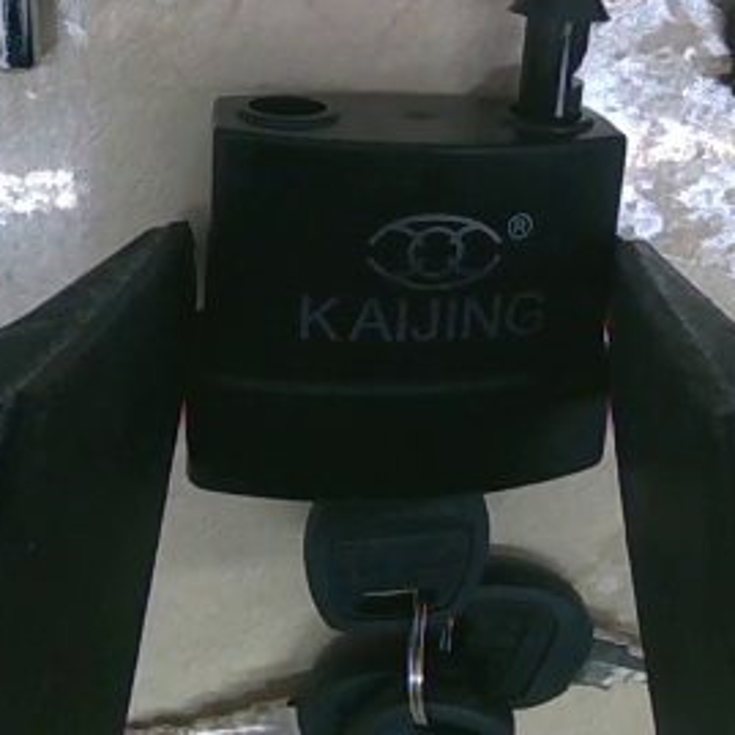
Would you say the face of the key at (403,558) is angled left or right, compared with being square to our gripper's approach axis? Right
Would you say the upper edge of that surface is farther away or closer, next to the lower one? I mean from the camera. Closer
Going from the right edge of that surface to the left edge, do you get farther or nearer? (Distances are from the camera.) Nearer
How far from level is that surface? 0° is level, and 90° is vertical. 7 degrees
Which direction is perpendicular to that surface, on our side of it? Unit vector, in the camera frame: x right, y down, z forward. [0.16, 0.54, -0.82]
